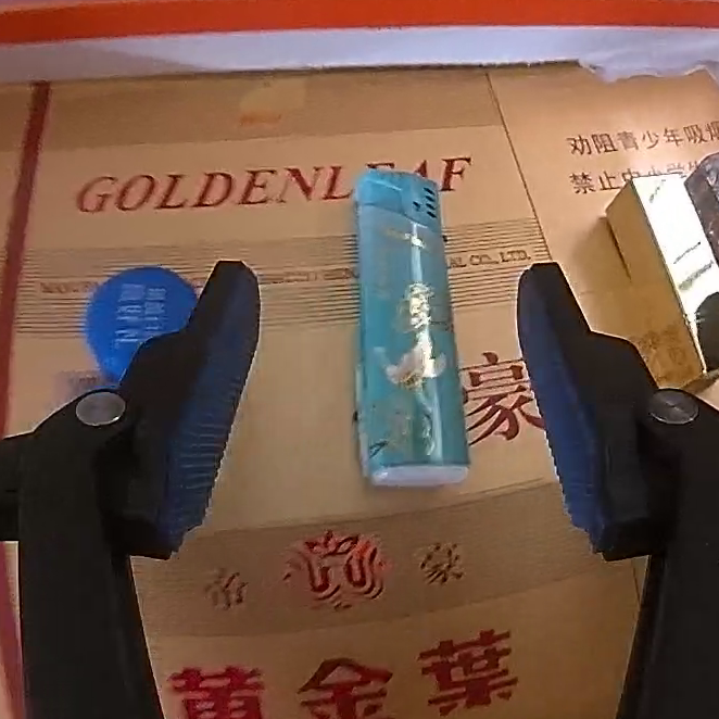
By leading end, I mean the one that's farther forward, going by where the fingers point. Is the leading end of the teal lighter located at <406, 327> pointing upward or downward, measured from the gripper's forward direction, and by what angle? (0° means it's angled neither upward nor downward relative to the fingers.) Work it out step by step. Ends: upper <398, 167>; lower <414, 487>
Axis, lower to upper (right, down, forward): (-0.01, -0.95, 0.32)
Fingers: (0.03, -0.61, 0.79)
Result: Up by 34 deg.
